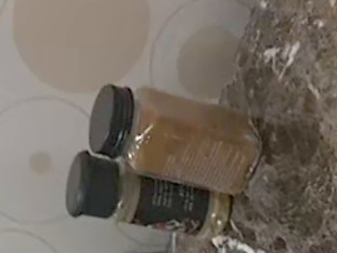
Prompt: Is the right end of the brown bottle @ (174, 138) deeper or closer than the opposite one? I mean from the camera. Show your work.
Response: Ends: right (256, 164); left (90, 112)
Axis, left to right (right, down, forward): x=0.90, y=0.26, z=0.36
Result: deeper

